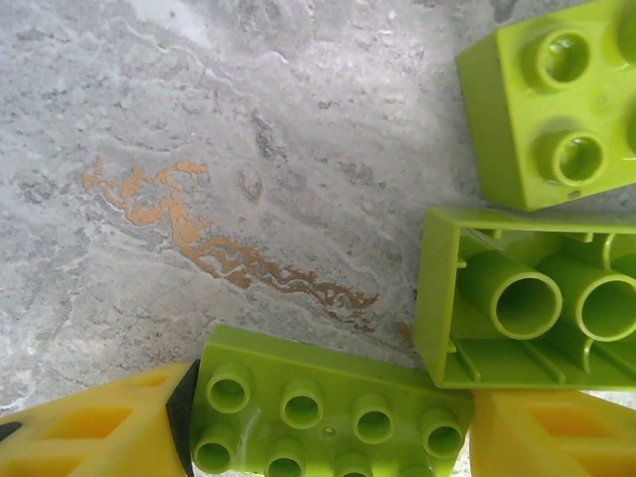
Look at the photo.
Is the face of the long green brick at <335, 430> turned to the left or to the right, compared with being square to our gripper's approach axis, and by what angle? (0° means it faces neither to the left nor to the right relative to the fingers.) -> 1° to the right
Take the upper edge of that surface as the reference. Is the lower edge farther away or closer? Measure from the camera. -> farther away
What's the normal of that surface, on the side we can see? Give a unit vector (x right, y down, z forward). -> (-0.02, 0.07, -1.00)
